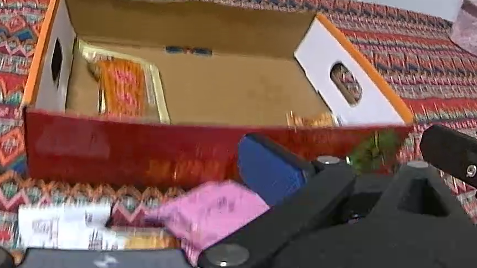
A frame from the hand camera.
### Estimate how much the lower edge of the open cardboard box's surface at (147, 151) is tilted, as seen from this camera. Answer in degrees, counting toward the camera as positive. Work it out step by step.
Normal (right, down, forward): x=0.24, y=0.70, z=-0.68
Result: -47

